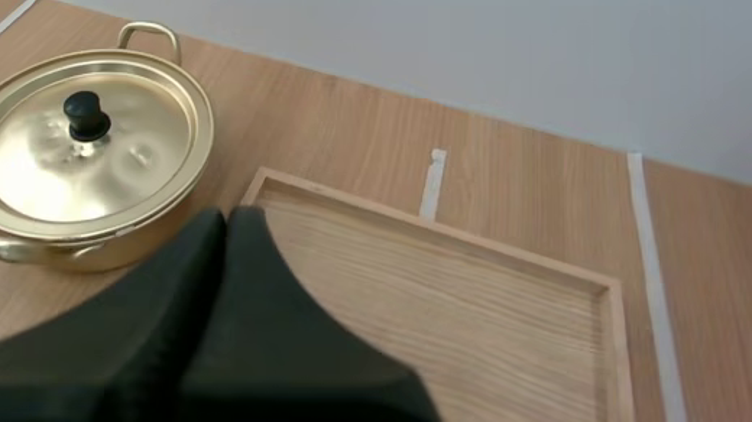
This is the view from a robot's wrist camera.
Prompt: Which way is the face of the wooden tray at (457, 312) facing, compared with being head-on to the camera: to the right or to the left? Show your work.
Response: Normal (right, down, forward): [0.16, -0.56, -0.82]
Result: right

